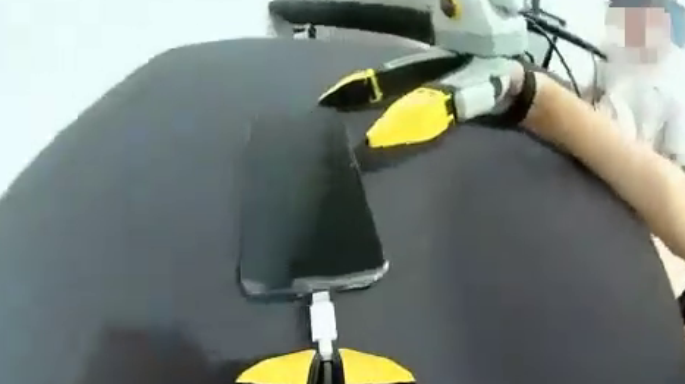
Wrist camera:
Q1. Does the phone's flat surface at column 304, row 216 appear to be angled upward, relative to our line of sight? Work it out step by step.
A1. Normal (right, down, forward): x=-0.01, y=-0.72, z=-0.69
Result: yes

